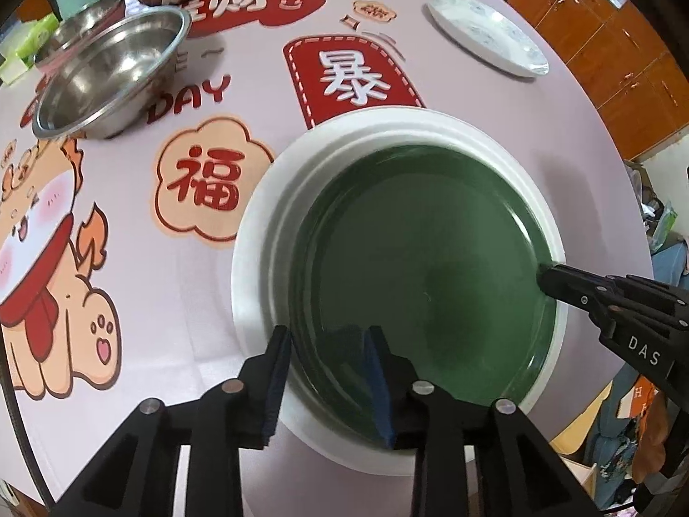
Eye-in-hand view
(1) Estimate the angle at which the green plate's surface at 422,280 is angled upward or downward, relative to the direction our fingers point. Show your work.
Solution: Normal (right, down, forward): [0.13, -0.21, -0.97]
Fingers: [-0.08, -0.24, 0.97]
Result: 26° up
